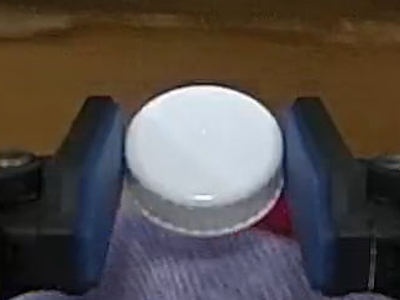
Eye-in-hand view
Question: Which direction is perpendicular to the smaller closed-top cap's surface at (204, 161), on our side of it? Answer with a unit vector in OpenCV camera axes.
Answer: [0.00, -0.54, -0.84]

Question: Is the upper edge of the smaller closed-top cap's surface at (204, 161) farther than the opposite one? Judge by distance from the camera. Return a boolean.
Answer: True

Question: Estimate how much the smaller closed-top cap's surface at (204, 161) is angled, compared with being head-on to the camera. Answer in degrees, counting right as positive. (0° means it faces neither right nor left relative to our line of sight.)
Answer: 1

